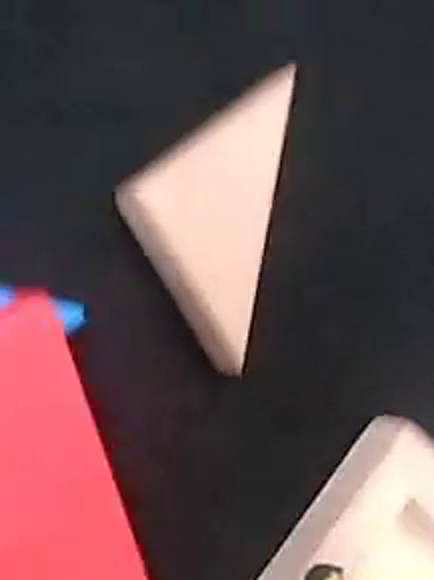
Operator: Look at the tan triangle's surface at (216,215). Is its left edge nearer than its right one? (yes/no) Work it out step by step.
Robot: Normal (right, down, forward): (0.51, -0.12, -0.85)
Result: yes
